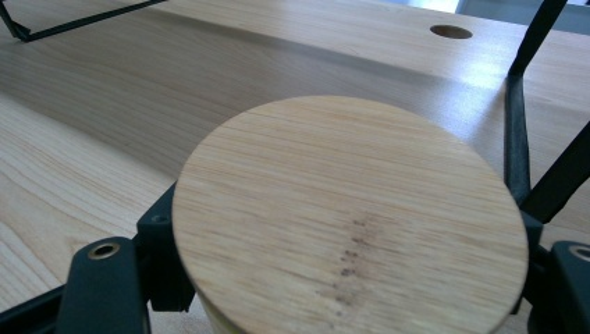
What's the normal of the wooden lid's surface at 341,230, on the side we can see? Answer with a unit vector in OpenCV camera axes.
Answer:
[0.02, -0.69, -0.73]
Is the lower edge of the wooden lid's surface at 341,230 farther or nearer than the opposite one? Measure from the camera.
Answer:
nearer
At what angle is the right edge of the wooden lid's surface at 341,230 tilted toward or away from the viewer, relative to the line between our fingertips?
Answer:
0°
